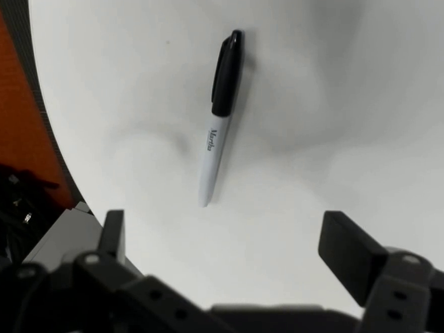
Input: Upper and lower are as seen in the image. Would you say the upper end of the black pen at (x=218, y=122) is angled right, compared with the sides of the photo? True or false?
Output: True.
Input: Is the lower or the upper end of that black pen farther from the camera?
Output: Lower.
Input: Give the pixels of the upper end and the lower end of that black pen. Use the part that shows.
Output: (x=236, y=29) and (x=202, y=207)
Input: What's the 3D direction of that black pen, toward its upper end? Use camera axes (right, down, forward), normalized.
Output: [0.16, -0.78, -0.61]
